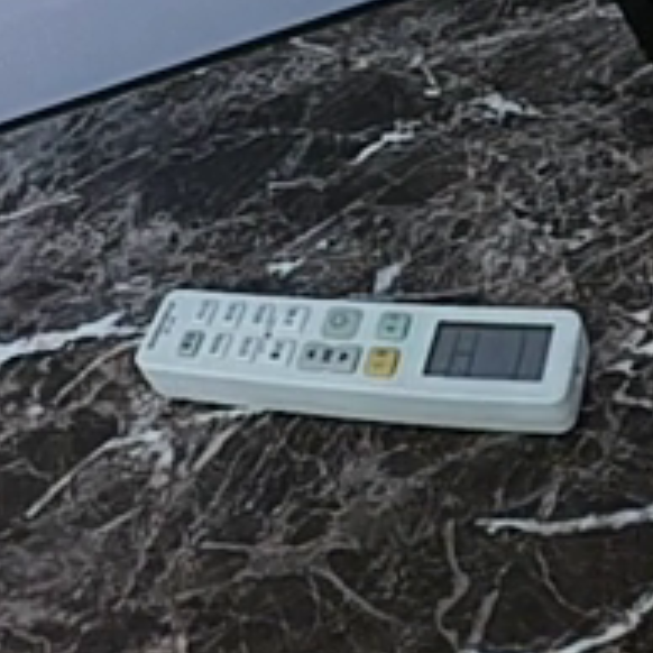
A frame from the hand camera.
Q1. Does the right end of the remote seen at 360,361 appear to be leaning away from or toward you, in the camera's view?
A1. toward

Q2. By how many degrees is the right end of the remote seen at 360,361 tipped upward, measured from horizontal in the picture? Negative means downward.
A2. -5

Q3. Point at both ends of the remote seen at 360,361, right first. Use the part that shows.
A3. 583,375 and 138,336

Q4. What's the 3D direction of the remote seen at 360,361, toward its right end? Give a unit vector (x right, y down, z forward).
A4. (0.91, 0.07, -0.42)

